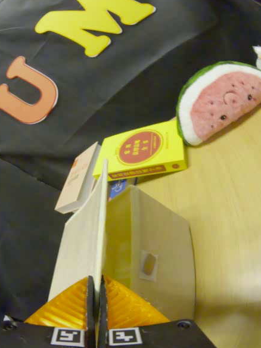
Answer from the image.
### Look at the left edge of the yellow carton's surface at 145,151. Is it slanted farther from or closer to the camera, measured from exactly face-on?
farther from the camera

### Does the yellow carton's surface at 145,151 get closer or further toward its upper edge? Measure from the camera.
further

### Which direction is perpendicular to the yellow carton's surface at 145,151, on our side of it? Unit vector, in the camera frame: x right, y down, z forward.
x=-0.46, y=-0.53, z=-0.71

